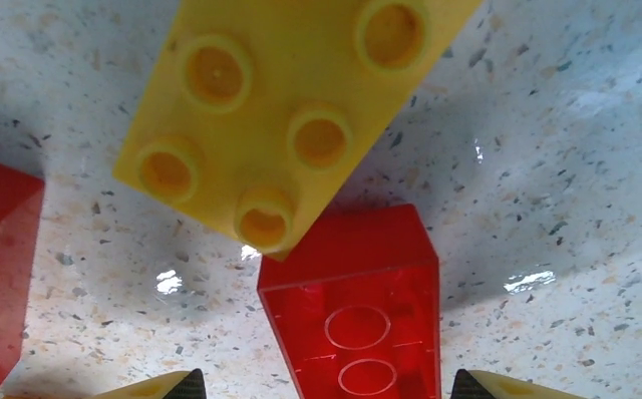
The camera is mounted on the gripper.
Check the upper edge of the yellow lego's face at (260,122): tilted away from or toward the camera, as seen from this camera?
toward
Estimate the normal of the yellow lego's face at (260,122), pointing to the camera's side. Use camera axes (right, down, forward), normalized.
x=0.04, y=0.45, z=-0.89
